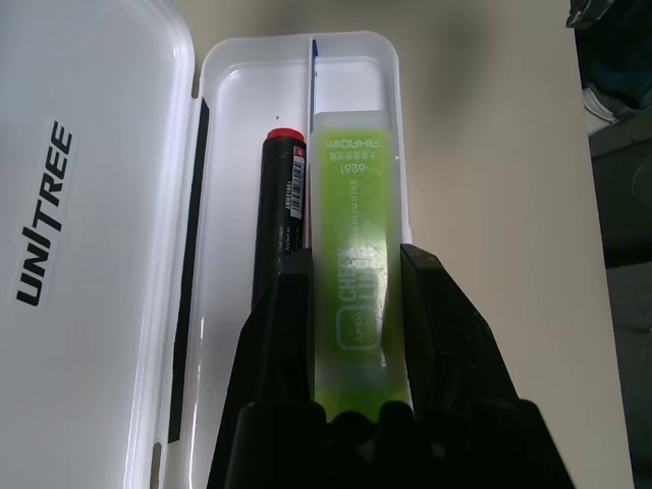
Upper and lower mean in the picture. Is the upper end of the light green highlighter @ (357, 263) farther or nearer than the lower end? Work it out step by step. Ends: upper (352, 111); lower (362, 420)
Axis, lower to upper (right, down, forward): (-0.02, -0.98, 0.20)
Result: Farther.
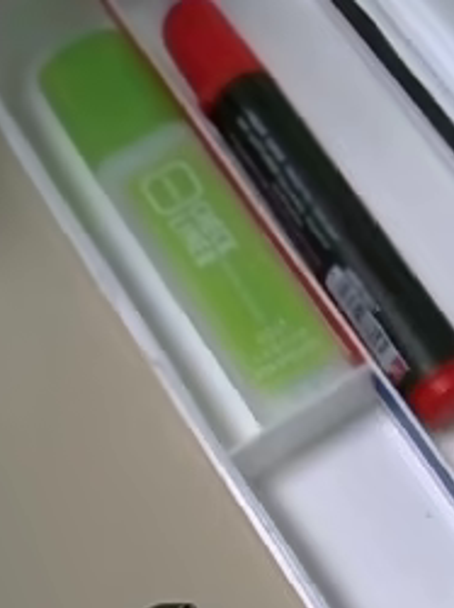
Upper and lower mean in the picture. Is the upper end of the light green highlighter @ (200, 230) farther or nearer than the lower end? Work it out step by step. Ends: upper (73, 42); lower (310, 393)
Axis, lower to upper (right, down, forward): (-0.47, -0.70, 0.54)
Result: Farther.
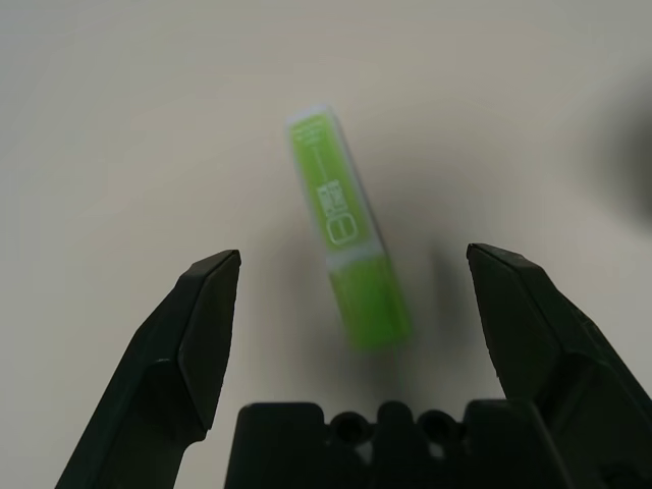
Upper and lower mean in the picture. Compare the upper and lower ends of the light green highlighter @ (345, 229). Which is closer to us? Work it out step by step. Ends: lower (385, 346); upper (305, 110)
Axis, upper to lower (right, down, forward): (0.29, 0.92, -0.25)
Result: Lower.
